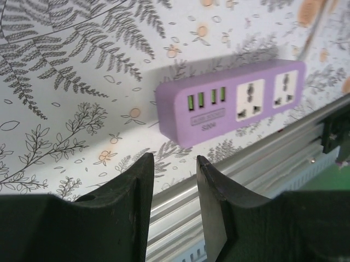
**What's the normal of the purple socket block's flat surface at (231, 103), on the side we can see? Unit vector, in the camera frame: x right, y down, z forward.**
[0.50, 0.31, -0.81]

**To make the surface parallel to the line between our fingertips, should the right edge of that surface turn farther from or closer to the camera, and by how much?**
Turn it closer to the camera by 31 degrees

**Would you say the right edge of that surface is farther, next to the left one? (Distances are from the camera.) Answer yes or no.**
Yes

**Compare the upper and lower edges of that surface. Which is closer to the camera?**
The upper edge

